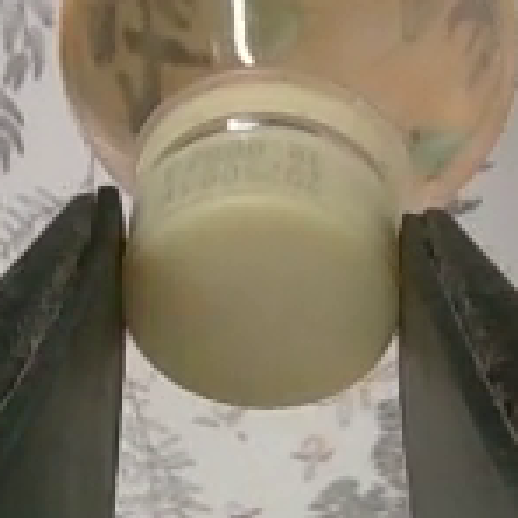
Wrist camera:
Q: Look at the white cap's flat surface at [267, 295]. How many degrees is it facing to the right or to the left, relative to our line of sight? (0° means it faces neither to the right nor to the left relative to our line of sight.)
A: 1 degree to the right
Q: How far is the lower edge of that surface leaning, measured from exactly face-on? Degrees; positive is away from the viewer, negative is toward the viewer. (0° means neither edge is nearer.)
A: 35
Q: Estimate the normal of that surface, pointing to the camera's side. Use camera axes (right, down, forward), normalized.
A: x=0.00, y=0.56, z=-0.83
